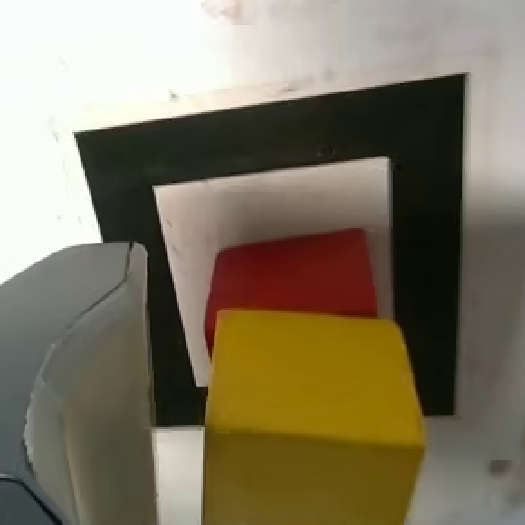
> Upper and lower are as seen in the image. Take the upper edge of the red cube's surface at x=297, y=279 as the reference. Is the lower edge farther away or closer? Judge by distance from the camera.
closer
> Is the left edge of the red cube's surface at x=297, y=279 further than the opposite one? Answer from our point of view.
yes
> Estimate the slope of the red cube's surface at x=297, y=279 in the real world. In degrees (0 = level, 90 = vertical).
90 degrees
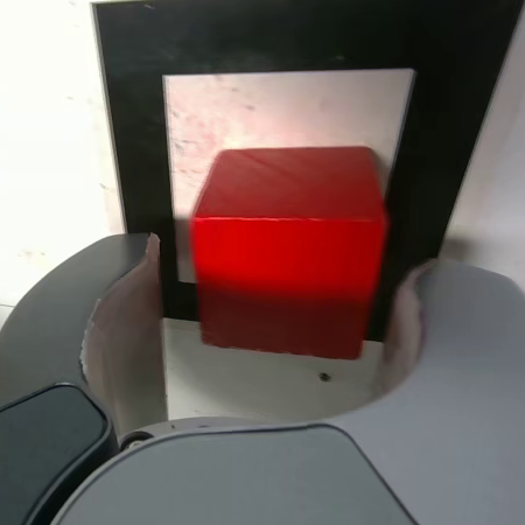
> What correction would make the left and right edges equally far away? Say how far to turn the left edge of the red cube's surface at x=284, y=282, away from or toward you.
turn it 3 degrees toward me
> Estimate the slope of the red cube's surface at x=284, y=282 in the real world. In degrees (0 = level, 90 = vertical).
3 degrees
